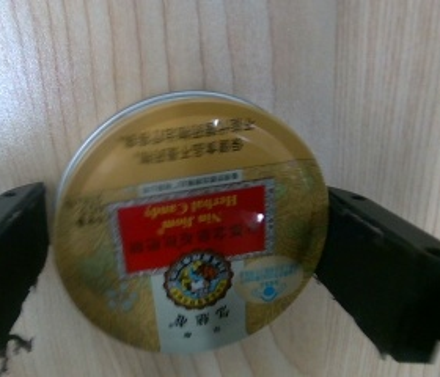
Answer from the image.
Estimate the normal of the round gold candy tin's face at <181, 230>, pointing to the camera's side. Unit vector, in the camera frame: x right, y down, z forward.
x=0.31, y=0.32, z=-0.89
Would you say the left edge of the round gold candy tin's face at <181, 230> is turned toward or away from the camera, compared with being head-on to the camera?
toward the camera
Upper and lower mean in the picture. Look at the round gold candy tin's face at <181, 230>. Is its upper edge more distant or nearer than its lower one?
nearer
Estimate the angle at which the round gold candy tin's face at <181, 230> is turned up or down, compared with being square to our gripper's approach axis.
1 deg down
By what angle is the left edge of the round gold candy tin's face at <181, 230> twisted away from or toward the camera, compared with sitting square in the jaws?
6 deg toward the camera
